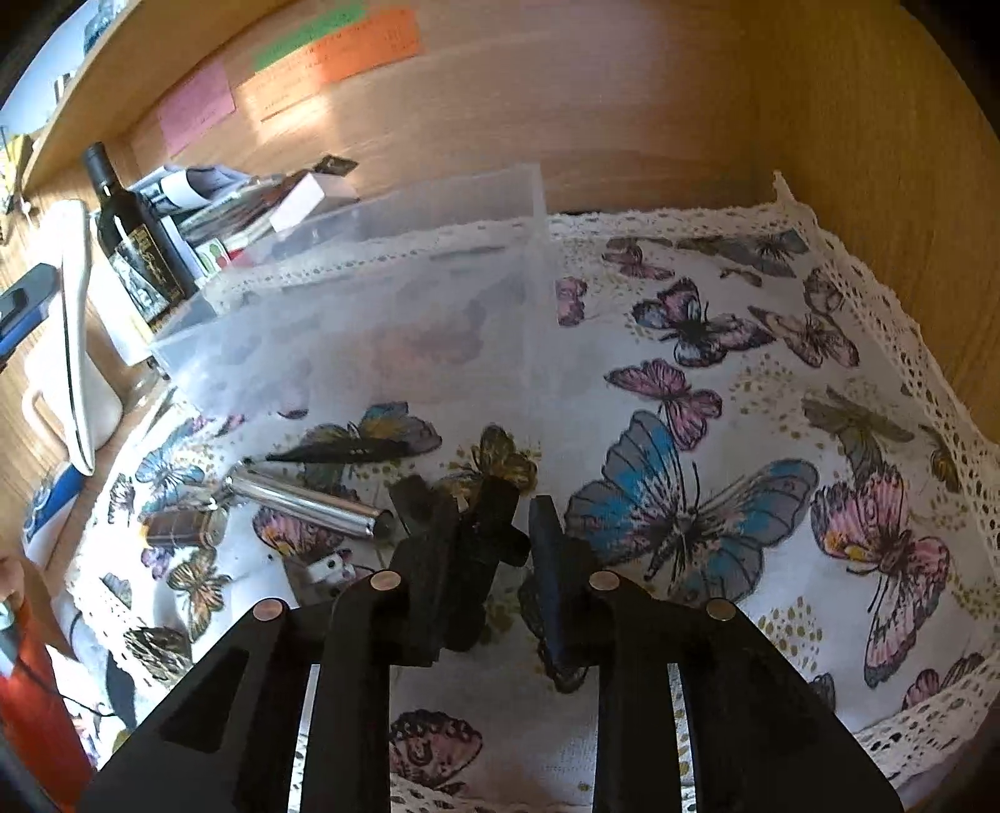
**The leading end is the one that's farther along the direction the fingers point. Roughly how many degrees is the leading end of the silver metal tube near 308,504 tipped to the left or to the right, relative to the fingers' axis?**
68° left

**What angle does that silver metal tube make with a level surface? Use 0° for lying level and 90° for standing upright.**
2°

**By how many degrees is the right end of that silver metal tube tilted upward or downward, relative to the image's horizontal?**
19° down

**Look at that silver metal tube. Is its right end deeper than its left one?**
no

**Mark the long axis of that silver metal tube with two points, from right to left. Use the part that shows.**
393,530 and 224,474

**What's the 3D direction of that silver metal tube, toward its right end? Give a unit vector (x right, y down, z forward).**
x=0.94, y=0.06, z=-0.34

